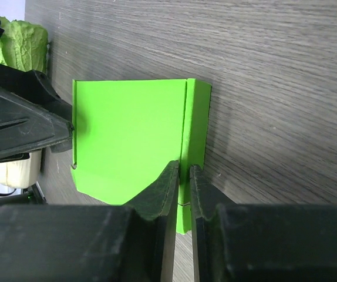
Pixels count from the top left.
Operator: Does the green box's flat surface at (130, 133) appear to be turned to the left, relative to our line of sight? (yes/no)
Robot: yes
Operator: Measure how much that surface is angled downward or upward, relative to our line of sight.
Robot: 5 degrees down
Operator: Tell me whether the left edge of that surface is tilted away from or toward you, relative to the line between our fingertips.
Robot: away
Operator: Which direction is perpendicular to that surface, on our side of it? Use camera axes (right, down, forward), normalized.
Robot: [-0.62, 0.08, -0.78]
